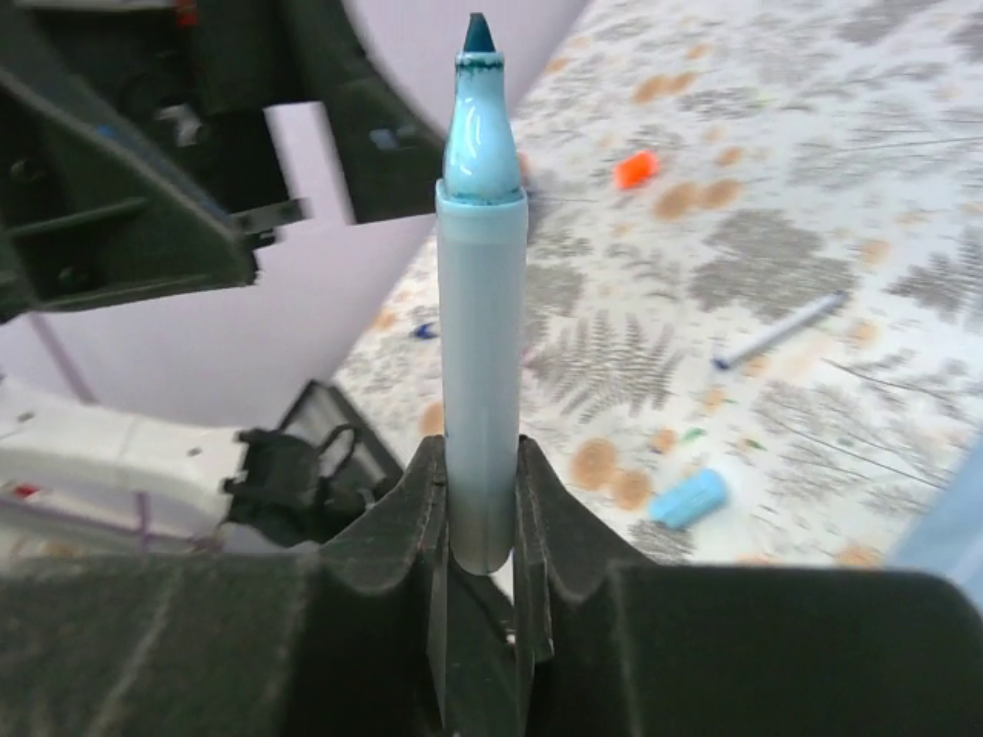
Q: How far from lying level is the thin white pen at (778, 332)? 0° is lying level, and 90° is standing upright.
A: 1°
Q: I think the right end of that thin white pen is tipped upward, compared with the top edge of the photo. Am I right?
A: yep
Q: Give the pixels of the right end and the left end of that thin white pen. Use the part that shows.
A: (846, 291) and (716, 370)
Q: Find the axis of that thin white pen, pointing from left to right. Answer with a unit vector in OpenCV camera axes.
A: [0.72, -0.53, -0.44]
